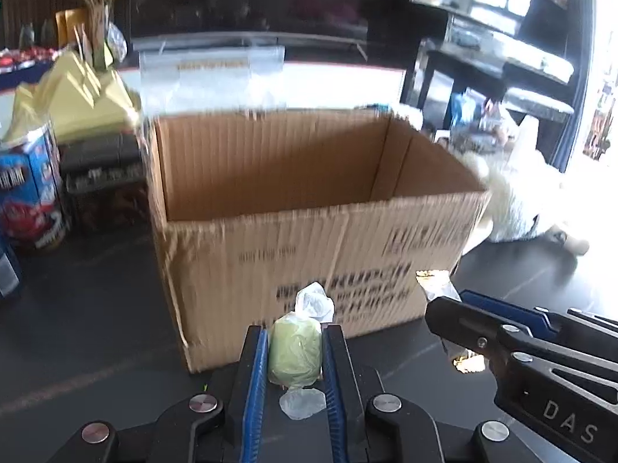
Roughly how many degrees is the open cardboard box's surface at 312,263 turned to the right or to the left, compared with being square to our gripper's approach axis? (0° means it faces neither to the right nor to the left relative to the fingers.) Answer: to the right by 21 degrees
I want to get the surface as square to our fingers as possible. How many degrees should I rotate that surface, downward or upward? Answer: turn it upward by 30 degrees
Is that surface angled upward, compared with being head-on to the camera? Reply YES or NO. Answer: NO
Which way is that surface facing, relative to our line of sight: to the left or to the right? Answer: to the right
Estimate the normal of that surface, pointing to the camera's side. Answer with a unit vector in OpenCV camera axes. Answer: [0.34, 0.65, -0.68]
